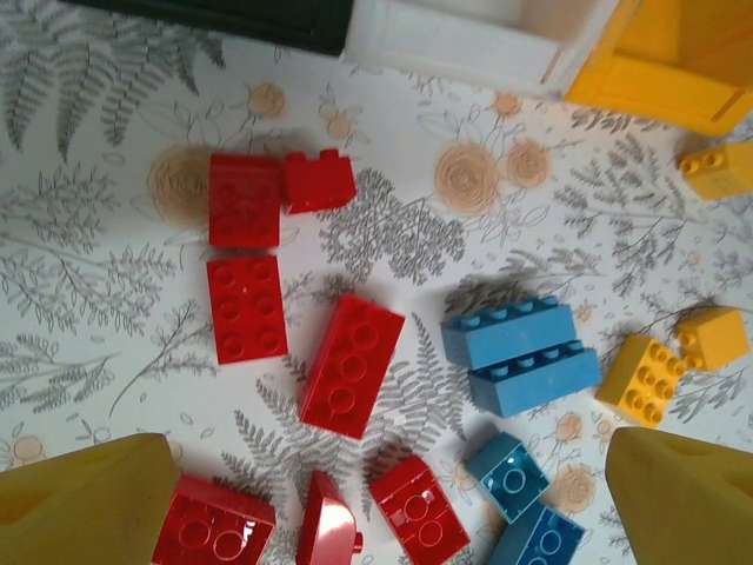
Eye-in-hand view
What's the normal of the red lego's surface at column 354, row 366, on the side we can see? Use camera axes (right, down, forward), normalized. x=0.16, y=-0.06, z=-0.99
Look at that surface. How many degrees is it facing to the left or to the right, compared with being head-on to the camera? Right by 6°
